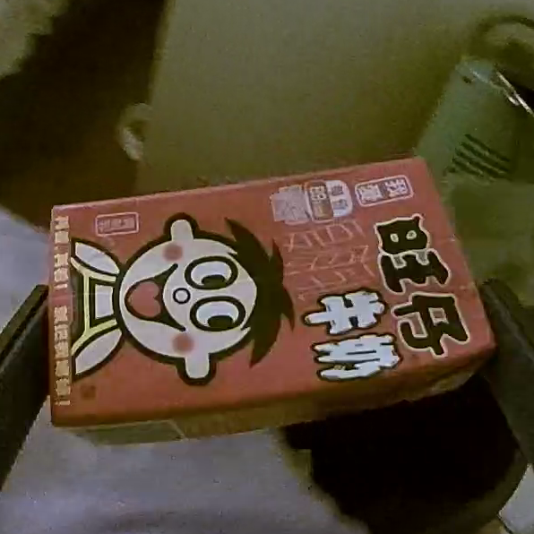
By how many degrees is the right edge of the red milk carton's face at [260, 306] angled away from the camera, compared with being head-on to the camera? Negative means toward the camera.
0

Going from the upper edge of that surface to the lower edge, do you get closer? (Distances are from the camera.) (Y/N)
Y

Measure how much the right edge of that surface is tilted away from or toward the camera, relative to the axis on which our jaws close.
0°

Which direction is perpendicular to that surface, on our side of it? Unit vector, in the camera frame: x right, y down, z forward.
(0.01, -0.42, -0.91)

